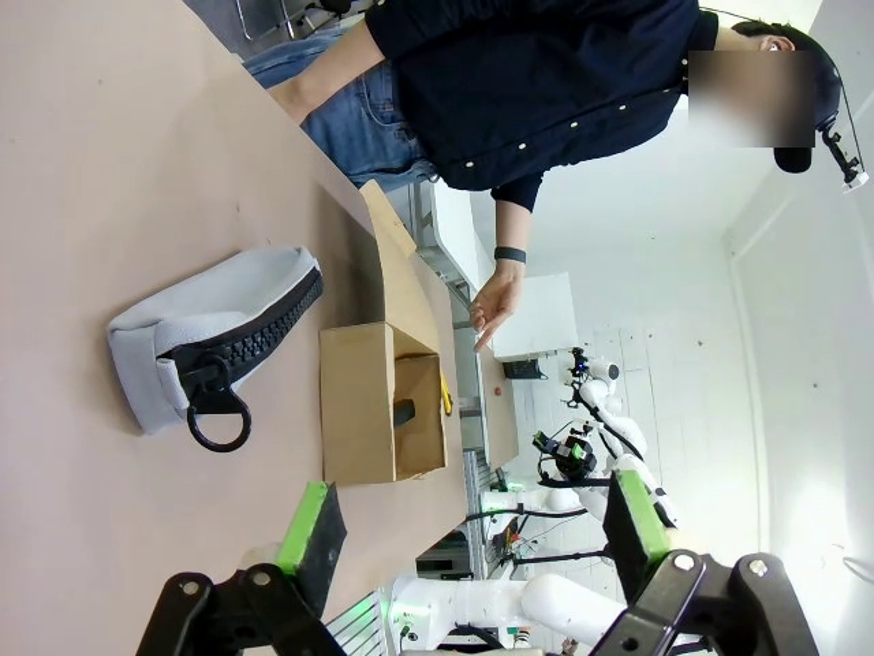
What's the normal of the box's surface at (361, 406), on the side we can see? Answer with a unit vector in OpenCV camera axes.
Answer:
x=-0.26, y=-0.20, z=-0.94
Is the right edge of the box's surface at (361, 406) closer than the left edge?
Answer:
yep
